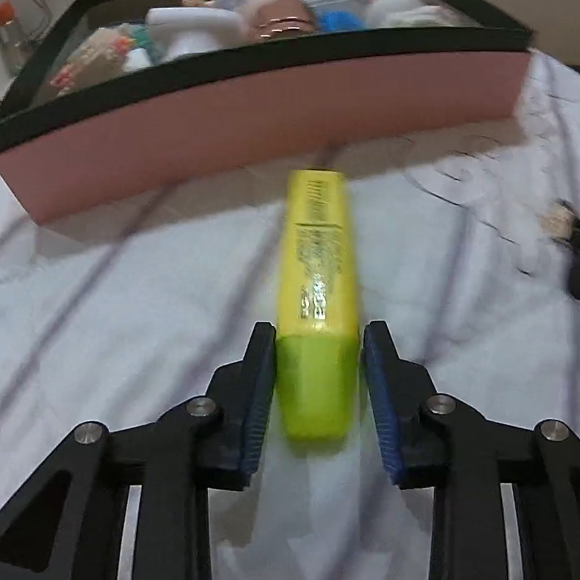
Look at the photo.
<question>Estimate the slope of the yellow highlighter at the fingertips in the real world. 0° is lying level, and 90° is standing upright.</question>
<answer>1 deg</answer>
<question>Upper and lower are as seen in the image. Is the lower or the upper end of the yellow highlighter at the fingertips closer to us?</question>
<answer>lower</answer>
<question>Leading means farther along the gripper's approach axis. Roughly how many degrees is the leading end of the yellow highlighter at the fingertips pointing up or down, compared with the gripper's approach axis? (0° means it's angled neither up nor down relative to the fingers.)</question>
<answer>38 deg up</answer>
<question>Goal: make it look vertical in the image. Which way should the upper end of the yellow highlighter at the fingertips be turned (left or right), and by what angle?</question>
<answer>turn it 1 deg right</answer>
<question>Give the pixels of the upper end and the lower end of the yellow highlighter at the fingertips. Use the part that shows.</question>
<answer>x=316, y=169 and x=319, y=446</answer>
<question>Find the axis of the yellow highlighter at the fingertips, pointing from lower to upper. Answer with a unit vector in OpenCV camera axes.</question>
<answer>[0.03, -0.88, 0.48]</answer>
